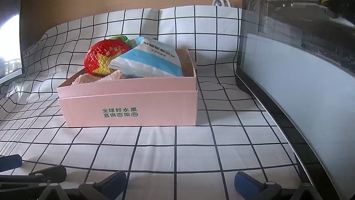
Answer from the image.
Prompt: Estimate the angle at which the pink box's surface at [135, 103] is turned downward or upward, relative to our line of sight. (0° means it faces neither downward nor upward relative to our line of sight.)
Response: downward by 28°

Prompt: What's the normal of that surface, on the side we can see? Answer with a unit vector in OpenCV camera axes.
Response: [0.01, 0.44, -0.90]

